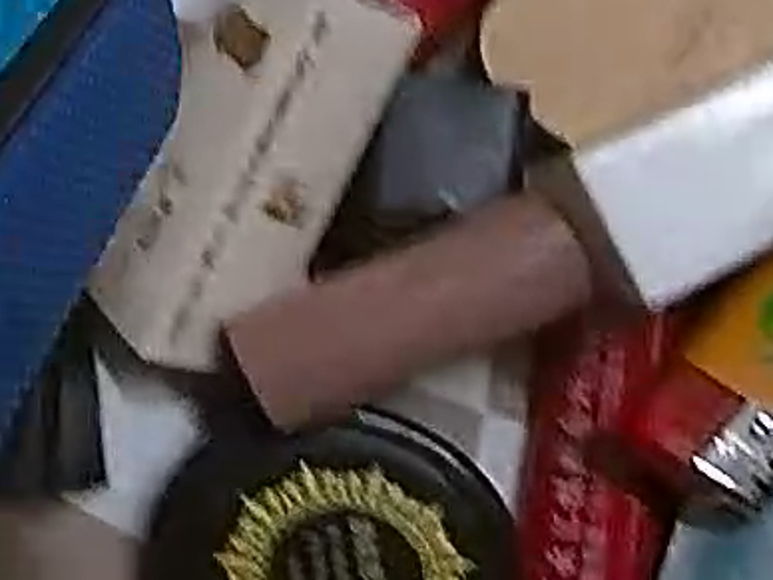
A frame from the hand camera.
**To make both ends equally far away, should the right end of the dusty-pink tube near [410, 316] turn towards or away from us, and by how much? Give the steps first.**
Ends: right [581, 233]; left [236, 390]
Axis, left to right (right, down, forward): (0.90, -0.44, -0.02)
Result: turn it 1° away from us

